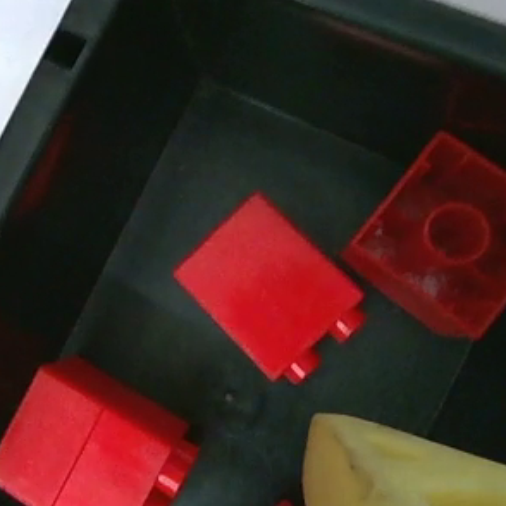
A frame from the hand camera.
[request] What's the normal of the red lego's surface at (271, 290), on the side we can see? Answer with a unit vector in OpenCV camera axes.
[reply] [-0.04, -0.10, -0.99]
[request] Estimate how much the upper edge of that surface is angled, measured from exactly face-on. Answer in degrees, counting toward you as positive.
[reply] -3
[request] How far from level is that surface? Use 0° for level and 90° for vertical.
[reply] 1 degree
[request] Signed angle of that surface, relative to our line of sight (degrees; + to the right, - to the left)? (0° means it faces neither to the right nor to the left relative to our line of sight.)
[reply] -1
